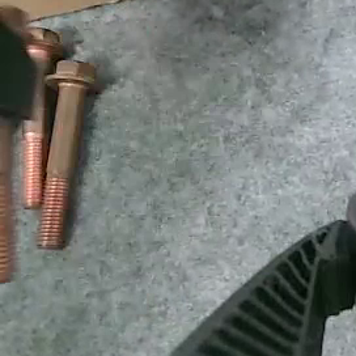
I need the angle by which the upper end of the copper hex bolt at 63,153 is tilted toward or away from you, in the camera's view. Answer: 10 deg away from me
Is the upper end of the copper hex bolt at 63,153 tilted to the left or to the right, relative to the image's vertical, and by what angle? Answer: 8 deg to the right
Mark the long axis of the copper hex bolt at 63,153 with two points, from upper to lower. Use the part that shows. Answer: 76,61 and 49,248
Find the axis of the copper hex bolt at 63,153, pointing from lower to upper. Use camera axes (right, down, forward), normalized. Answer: x=0.08, y=-0.98, z=0.15
